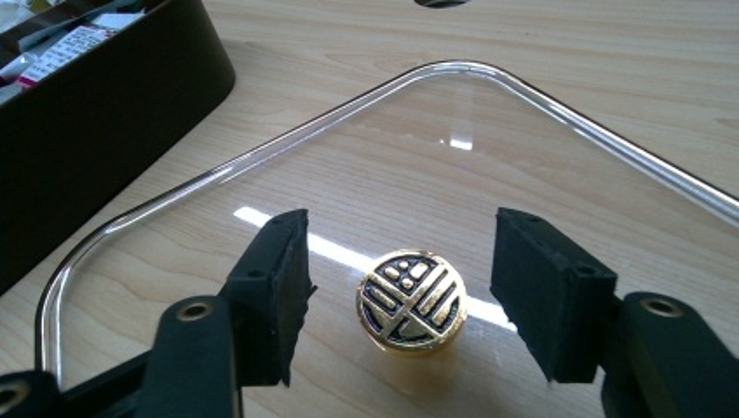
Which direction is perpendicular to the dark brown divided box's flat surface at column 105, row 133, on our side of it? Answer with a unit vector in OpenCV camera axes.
[0.86, 0.32, -0.40]
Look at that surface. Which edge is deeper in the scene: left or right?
the right edge
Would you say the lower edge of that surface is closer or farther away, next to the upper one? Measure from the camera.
farther away
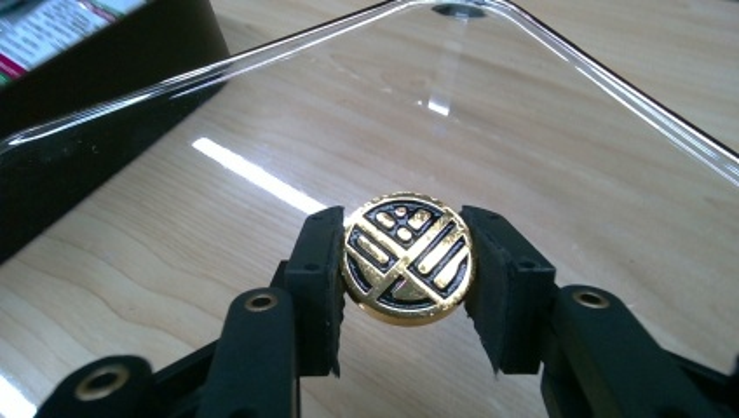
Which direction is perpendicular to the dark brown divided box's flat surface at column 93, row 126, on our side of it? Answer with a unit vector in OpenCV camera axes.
[0.84, 0.45, -0.31]
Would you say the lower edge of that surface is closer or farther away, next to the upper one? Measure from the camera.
farther away
